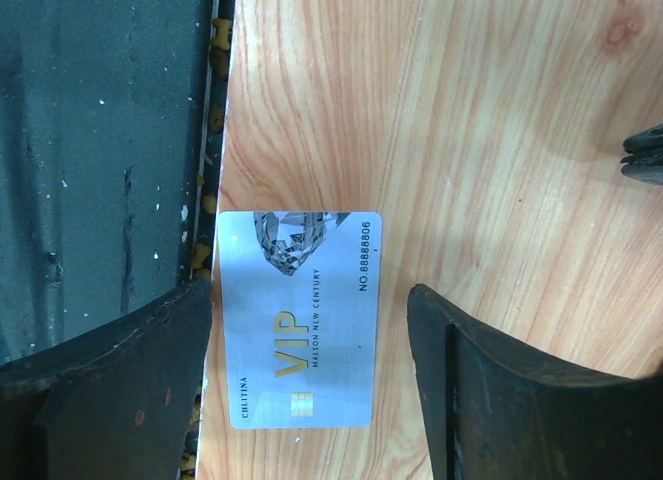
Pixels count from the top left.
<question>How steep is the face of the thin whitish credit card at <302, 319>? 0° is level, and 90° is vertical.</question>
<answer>0 degrees</answer>
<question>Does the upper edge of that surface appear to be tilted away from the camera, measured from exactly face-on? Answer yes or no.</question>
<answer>No</answer>
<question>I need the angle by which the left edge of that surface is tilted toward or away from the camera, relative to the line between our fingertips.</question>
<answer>Toward the camera by 3 degrees</answer>
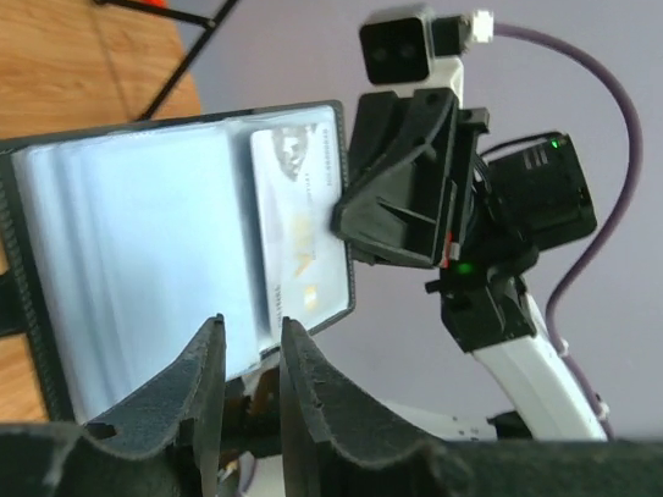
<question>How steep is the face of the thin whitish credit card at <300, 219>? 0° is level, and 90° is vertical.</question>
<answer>30 degrees</answer>
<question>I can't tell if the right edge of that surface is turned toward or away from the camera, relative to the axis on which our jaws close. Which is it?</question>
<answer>Away from the camera</answer>
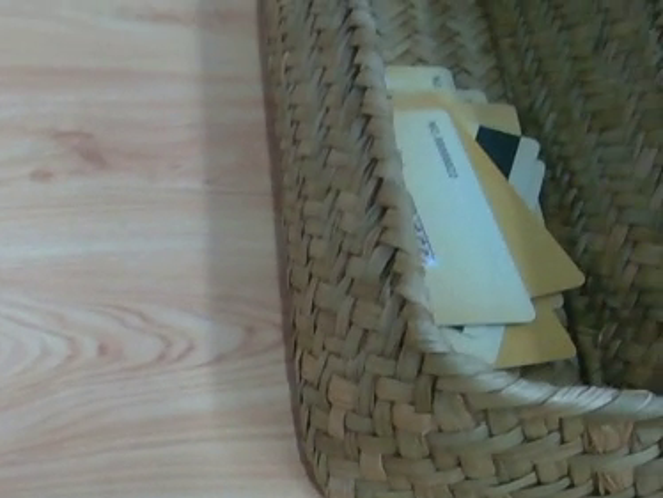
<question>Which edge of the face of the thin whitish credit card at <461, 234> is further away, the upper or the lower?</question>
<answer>The upper edge</answer>
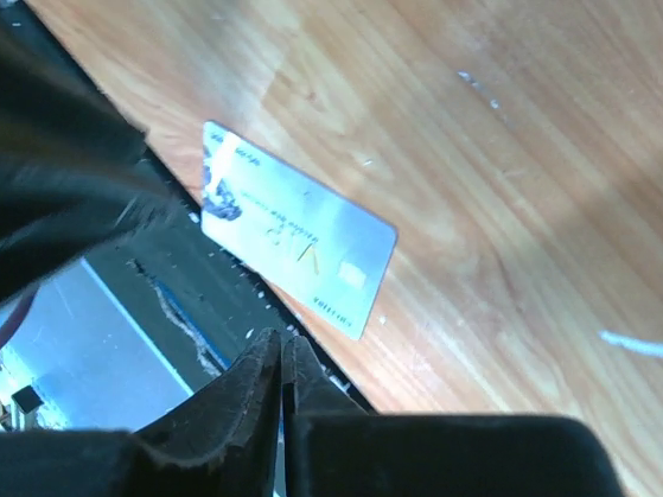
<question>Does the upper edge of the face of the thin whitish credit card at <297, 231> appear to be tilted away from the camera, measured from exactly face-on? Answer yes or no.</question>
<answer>No</answer>
